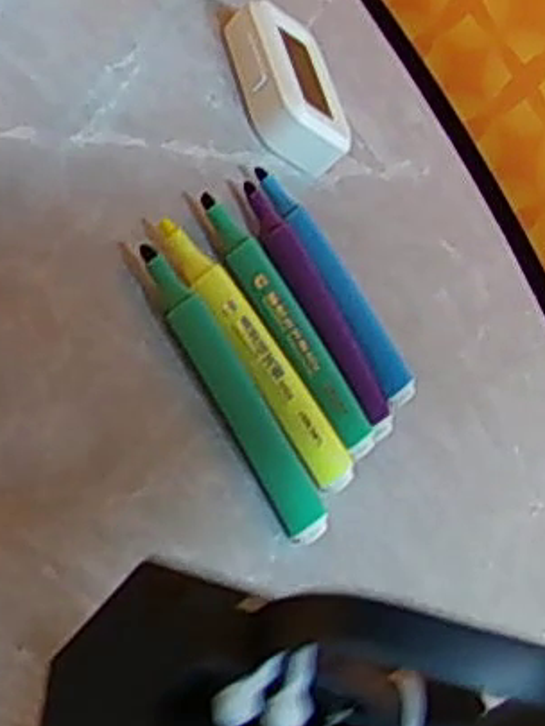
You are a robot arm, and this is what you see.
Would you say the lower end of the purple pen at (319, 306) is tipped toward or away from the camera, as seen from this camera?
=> Toward the camera.
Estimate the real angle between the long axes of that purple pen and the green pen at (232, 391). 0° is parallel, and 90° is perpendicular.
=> 8°.
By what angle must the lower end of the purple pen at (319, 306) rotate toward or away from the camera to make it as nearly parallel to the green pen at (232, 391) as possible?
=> Turn it 8° away from the camera.
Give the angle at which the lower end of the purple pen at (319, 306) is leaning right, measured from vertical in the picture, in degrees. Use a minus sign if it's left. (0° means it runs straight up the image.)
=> 31
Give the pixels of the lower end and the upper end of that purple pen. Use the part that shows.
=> (389, 430) and (243, 184)
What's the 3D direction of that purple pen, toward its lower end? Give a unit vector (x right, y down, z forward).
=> x=0.53, y=0.83, z=-0.16
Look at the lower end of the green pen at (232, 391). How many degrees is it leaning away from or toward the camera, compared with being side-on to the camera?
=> 2° toward the camera.
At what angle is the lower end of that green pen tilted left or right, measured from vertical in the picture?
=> 31° right.
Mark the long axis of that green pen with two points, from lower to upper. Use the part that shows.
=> (315, 538) and (141, 245)
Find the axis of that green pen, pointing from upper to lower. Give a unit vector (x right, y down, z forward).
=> x=0.56, y=0.83, z=-0.03
